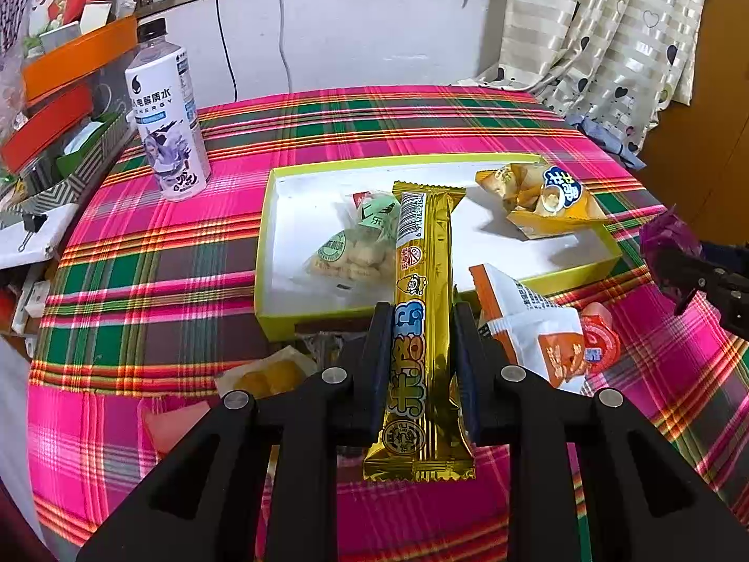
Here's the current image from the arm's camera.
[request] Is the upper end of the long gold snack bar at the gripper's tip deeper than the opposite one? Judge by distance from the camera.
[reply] yep
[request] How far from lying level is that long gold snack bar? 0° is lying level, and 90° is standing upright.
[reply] 12 degrees
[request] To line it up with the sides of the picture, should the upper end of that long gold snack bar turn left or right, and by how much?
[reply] turn it left by 1 degree
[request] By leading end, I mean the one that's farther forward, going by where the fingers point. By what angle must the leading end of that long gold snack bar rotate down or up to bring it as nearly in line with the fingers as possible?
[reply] turn it down by 40 degrees
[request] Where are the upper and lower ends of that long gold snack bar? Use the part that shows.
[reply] (425,181) and (417,483)
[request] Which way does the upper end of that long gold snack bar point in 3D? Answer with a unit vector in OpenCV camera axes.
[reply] (0.09, -0.90, 0.42)
